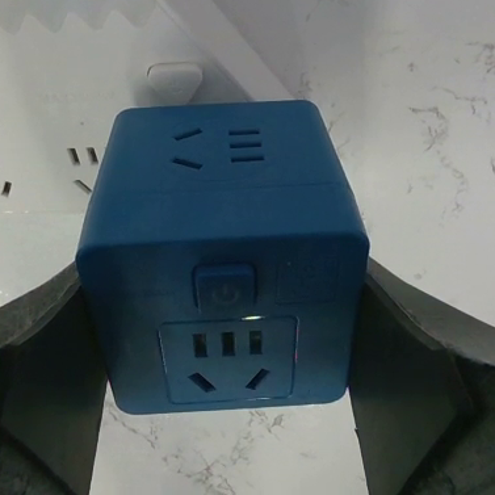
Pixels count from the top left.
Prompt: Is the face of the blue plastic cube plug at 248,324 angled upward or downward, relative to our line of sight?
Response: downward

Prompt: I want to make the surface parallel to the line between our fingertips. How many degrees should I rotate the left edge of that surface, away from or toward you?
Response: turn it away from me by 2 degrees

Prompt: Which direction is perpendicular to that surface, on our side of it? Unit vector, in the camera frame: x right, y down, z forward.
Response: (0.07, 0.62, -0.78)

